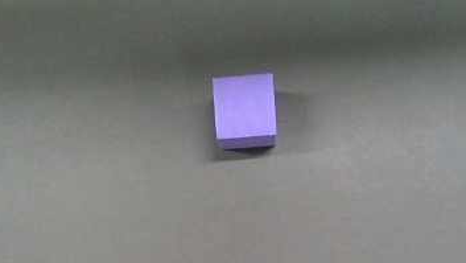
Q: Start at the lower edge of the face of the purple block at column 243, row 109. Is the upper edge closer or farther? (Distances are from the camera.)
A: Farther.
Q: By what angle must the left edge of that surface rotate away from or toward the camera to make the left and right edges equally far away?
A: Turn it 10° toward the camera.
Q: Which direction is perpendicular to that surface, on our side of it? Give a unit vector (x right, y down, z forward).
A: x=-0.18, y=-0.22, z=-0.96
